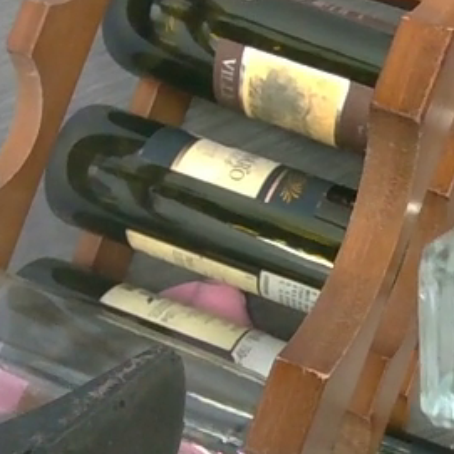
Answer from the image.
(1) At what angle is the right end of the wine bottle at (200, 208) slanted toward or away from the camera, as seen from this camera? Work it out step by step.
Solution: Ends: right (333, 262); left (53, 149)
Axis, left to right (right, down, forward): (0.88, 0.36, -0.32)
Result: toward the camera by 22°
